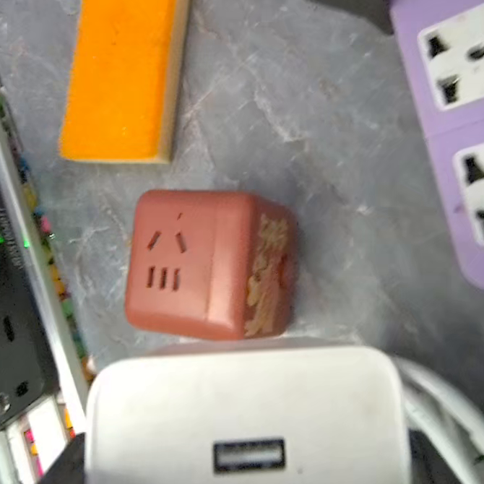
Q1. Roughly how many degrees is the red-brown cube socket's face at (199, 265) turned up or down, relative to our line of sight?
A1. 1° up

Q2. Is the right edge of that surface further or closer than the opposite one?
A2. Closer

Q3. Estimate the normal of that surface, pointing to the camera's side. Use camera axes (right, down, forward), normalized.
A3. x=-0.40, y=-0.06, z=-0.92

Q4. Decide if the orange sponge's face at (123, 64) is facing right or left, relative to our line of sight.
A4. Left

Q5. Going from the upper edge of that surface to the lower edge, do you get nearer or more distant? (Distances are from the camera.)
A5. Nearer

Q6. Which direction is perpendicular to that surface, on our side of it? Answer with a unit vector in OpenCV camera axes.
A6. x=-0.40, y=-0.09, z=-0.91

